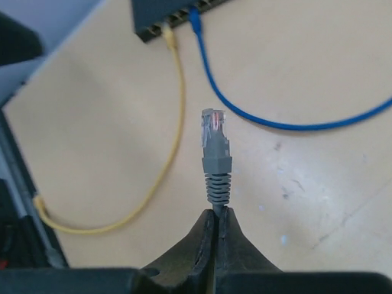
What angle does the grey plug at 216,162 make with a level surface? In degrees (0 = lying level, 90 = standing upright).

21 deg

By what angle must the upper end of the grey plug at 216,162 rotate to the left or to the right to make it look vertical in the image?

Turn it to the right by 5 deg

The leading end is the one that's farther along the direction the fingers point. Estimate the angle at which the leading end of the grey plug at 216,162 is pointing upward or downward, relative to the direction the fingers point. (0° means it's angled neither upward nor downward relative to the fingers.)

Upward by 45 deg

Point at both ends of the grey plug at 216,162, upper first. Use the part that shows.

211,108 and 221,215

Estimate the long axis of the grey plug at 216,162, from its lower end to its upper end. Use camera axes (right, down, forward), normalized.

x=-0.10, y=-1.00, z=0.02

